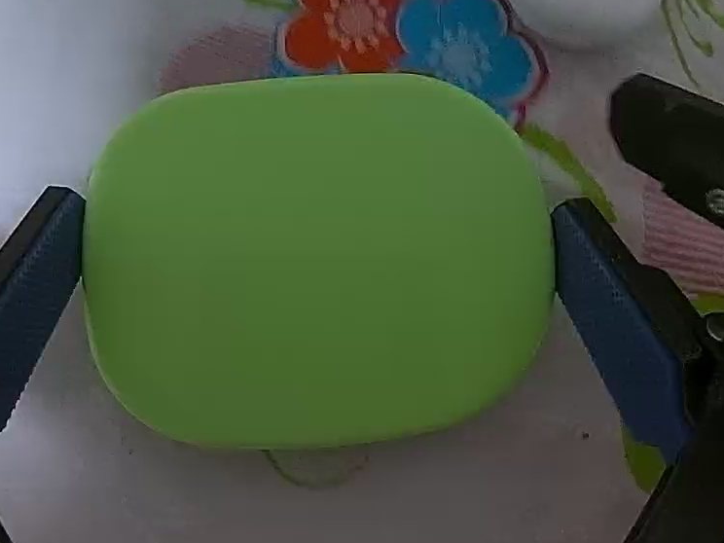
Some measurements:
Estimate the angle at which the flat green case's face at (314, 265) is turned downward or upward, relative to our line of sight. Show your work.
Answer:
Normal (right, down, forward): [0.09, -0.01, -1.00]
Result: 1 deg upward
